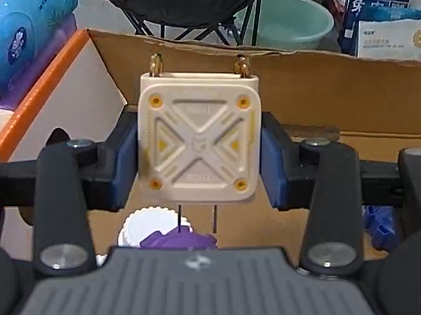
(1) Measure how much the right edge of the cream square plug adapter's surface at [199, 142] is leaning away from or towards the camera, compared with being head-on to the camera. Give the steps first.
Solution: Normal (right, down, forward): (0.08, 0.24, -0.97)
Result: away from the camera by 4°
